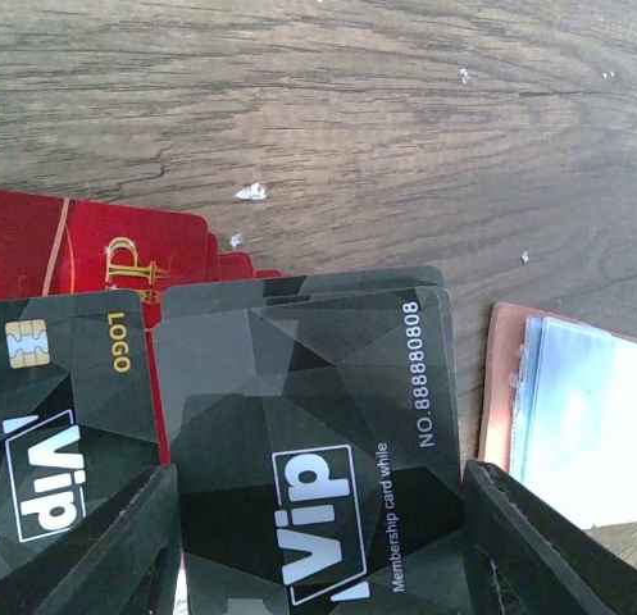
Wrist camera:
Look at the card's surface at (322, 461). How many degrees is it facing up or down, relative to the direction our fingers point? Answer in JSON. {"direction": "up", "degrees": 23}
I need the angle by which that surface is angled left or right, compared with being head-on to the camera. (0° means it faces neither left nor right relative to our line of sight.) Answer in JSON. {"direction": "none", "degrees": 0}
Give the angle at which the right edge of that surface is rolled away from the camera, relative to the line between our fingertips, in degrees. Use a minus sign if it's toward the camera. 0
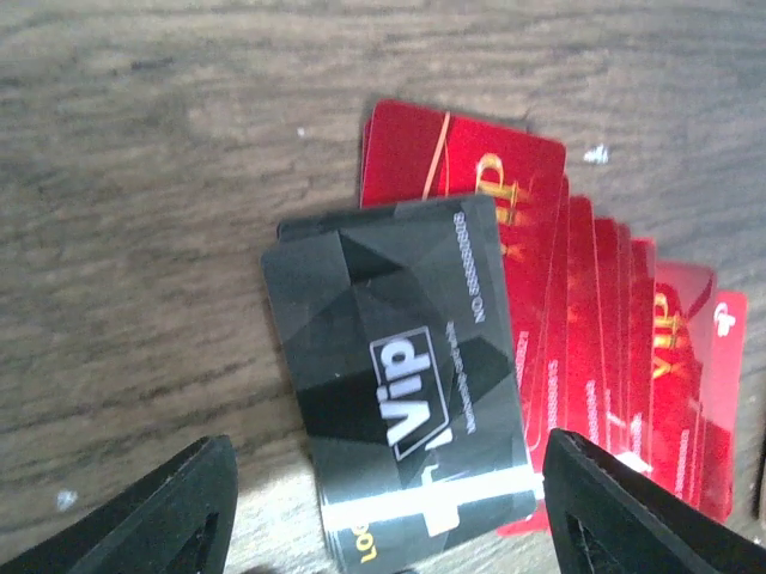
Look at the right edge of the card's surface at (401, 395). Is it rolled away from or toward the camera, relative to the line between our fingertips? Away.
